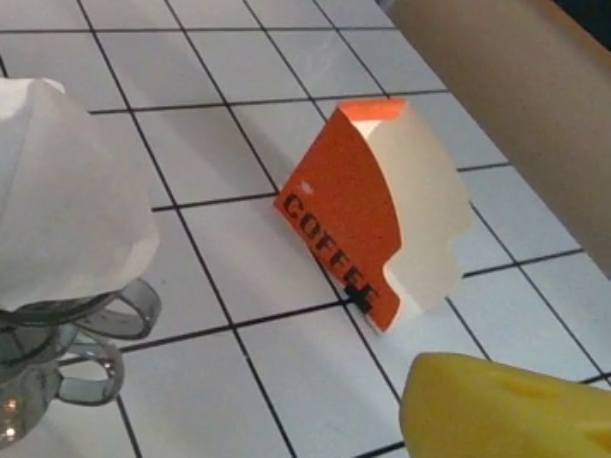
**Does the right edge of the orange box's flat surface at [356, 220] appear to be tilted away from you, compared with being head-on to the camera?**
nope

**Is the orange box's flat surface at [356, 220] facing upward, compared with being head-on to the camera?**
nope

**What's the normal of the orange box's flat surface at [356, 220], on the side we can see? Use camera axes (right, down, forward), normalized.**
(-0.72, 0.41, -0.56)

